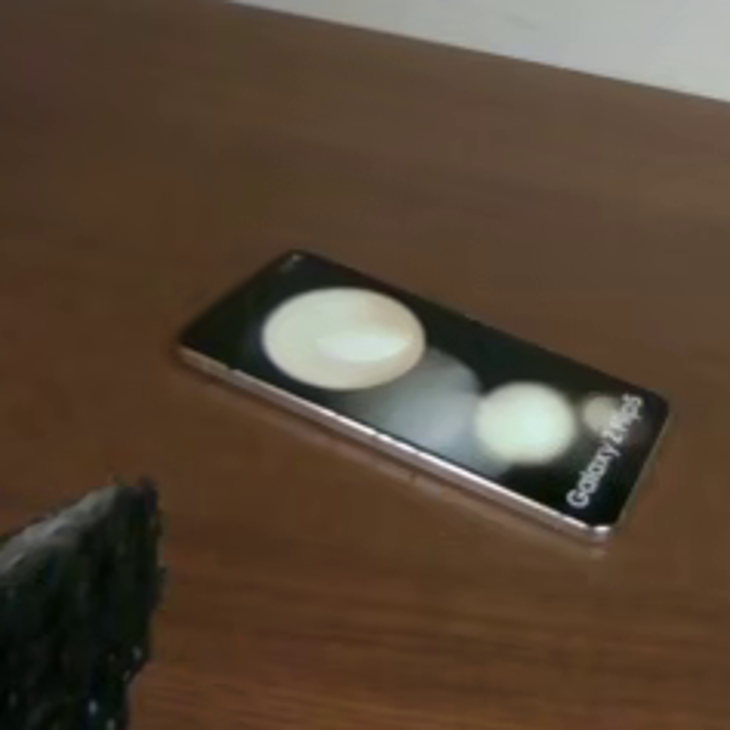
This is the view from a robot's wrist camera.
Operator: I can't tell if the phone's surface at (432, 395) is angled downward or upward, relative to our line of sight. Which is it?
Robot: upward
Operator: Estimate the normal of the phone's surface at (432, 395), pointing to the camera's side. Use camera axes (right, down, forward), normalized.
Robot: (0.04, -0.75, -0.66)
